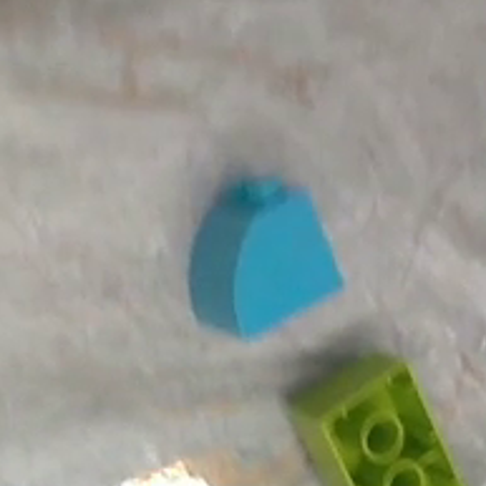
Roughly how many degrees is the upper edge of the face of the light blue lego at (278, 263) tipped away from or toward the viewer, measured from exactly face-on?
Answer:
7° toward
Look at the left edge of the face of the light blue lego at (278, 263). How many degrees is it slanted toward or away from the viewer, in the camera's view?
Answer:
28° toward
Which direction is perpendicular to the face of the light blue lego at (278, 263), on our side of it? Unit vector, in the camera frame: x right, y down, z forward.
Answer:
(0.43, 0.09, -0.90)
